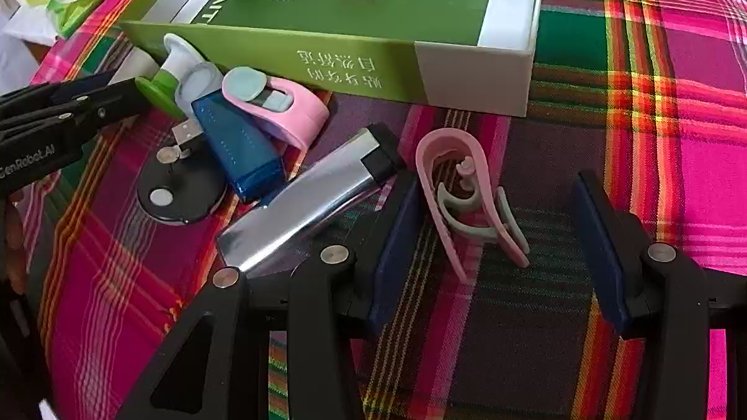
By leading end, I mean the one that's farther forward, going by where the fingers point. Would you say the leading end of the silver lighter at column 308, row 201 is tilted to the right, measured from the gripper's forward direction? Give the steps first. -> Ends: right column 395, row 139; left column 223, row 262
Axis, left to right (right, down, forward): x=0.80, y=-0.59, z=-0.04
Fingers: x=0.28, y=-0.55, z=0.79
Result: Yep.
